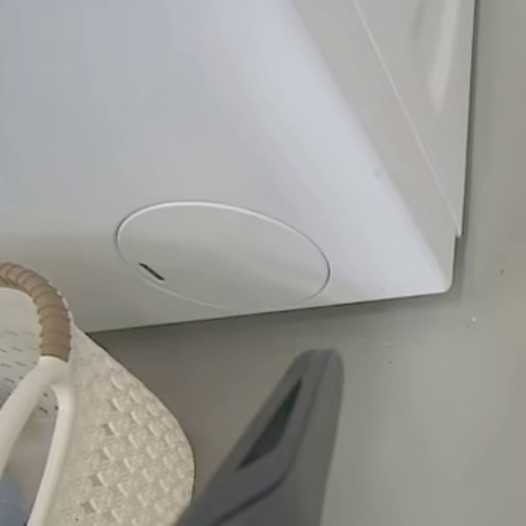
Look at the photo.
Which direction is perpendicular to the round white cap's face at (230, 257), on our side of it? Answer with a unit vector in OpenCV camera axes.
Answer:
x=-0.16, y=0.87, z=-0.47
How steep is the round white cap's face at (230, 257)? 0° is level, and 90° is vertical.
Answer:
90°
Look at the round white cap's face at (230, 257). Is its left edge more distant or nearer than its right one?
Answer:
More distant
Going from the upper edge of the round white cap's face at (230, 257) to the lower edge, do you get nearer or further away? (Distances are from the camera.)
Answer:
Further away
